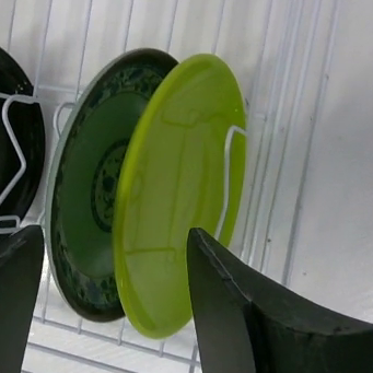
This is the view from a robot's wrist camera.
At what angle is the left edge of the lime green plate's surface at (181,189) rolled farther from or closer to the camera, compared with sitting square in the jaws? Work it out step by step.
Normal (right, down, forward): x=0.88, y=0.20, z=-0.43
Line between the fingertips: x=0.99, y=0.00, z=0.12
Result: closer to the camera by 55 degrees

